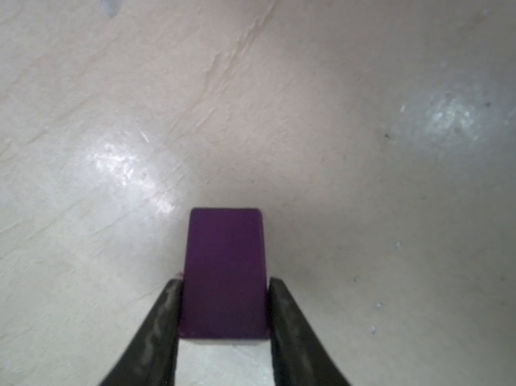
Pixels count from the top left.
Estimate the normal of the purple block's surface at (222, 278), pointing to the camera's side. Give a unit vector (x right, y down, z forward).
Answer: (0.11, -0.42, -0.90)
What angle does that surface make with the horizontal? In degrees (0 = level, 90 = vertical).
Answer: 42°.
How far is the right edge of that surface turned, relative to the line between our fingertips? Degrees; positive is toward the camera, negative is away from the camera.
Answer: 0
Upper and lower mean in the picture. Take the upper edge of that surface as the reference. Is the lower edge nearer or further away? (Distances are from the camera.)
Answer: Nearer.
